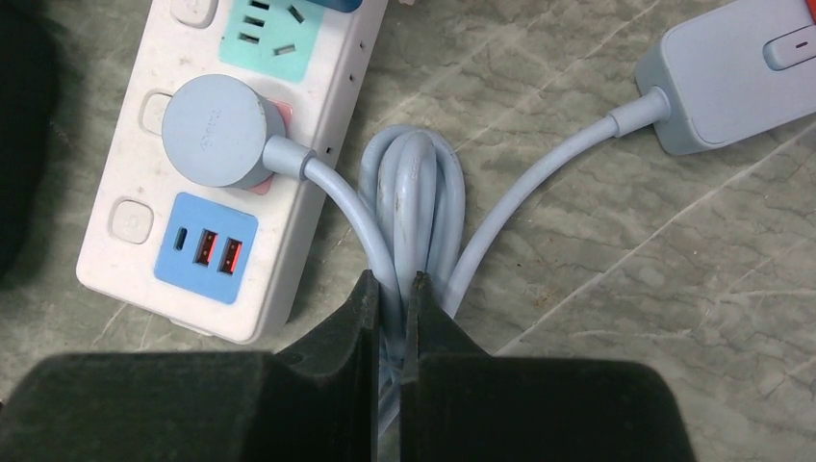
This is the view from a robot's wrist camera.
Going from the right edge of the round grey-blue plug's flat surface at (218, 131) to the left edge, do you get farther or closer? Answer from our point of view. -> farther
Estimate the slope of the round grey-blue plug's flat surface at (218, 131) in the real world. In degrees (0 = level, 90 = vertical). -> 2°
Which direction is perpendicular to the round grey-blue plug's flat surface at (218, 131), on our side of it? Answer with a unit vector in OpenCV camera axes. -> [-0.13, 0.06, -0.99]
